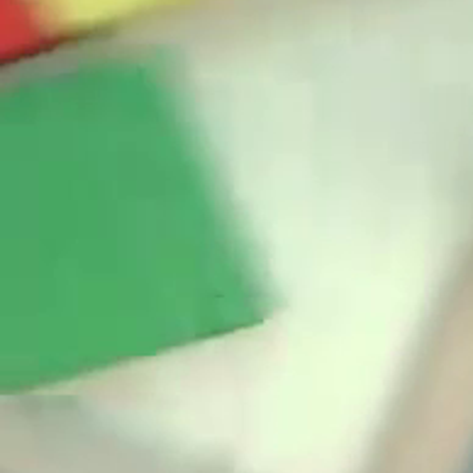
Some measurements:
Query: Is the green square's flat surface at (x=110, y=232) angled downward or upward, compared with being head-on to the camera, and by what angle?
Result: 12 deg down
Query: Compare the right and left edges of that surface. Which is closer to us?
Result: right
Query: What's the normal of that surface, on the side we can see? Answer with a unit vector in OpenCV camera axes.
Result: x=-0.45, y=0.17, z=-0.88
